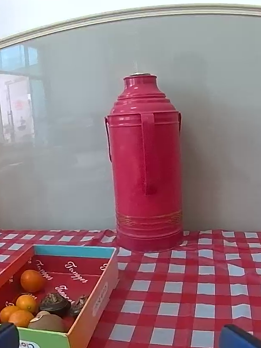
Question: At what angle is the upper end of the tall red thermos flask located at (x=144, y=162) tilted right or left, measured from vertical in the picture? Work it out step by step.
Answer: Ends: upper (x=135, y=73); lower (x=152, y=251)
Result: 5 degrees left

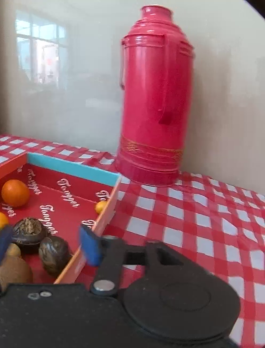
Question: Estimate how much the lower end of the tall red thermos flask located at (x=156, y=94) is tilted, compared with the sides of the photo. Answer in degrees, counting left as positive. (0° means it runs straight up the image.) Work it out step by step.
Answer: Ends: lower (x=144, y=184); upper (x=152, y=4)
Result: 3

